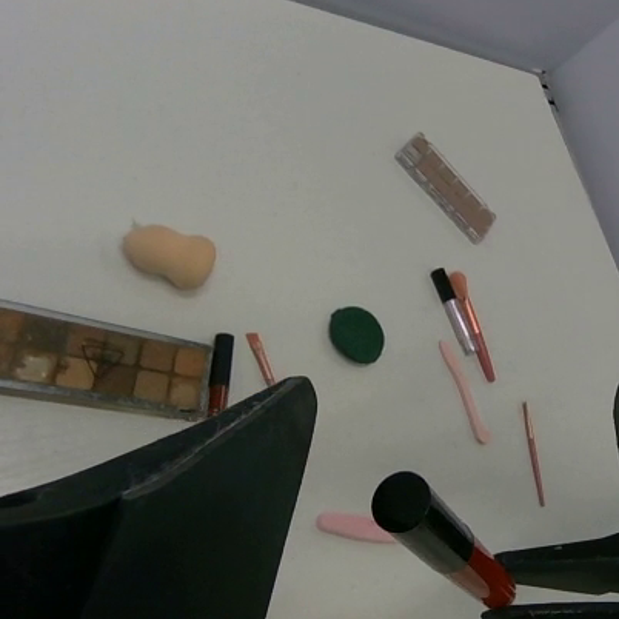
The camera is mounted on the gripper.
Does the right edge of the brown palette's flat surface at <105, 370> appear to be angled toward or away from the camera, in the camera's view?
away
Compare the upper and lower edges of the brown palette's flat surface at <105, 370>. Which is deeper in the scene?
upper
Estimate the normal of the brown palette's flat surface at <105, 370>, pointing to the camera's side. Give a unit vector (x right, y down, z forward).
x=0.46, y=-0.38, z=-0.80
